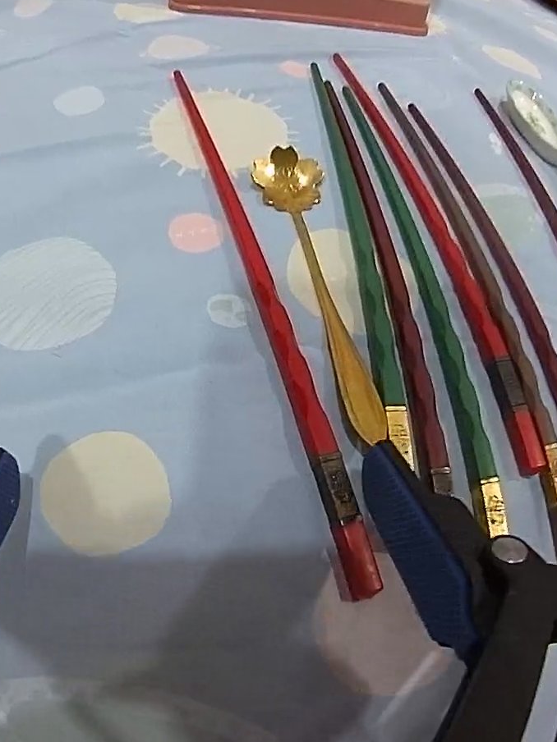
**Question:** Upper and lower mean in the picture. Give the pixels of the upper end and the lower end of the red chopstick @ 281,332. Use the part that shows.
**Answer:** 174,72 and 370,597

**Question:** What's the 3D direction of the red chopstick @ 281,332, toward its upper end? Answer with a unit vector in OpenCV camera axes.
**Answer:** [-0.30, -0.86, 0.41]

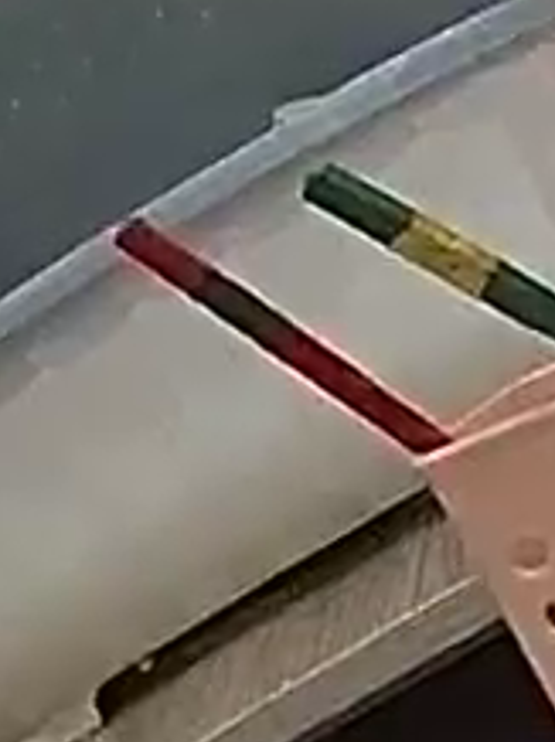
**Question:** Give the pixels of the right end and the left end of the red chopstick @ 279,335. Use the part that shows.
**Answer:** 439,448 and 118,224

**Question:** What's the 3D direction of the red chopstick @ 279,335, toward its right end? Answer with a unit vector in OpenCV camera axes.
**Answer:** [0.81, 0.58, 0.05]

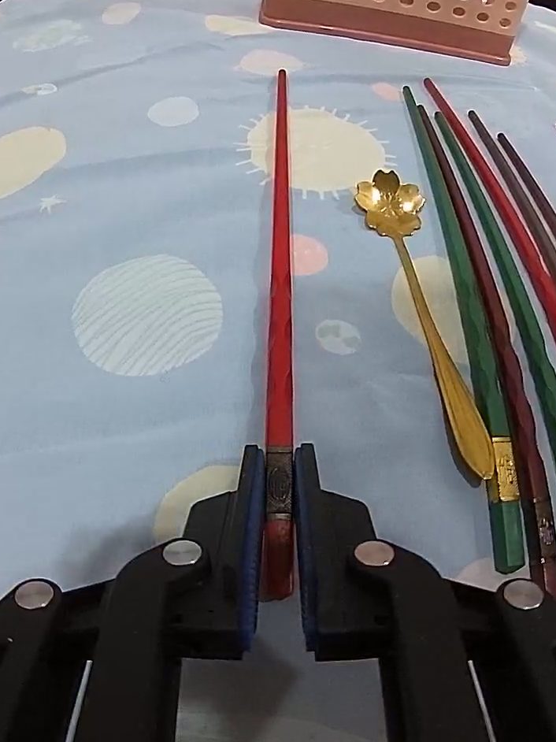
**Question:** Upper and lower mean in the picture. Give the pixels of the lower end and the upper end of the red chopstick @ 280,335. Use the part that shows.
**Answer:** 278,599 and 282,70

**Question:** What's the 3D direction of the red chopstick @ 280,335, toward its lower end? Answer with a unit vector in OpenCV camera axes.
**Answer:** [-0.01, 0.88, -0.48]

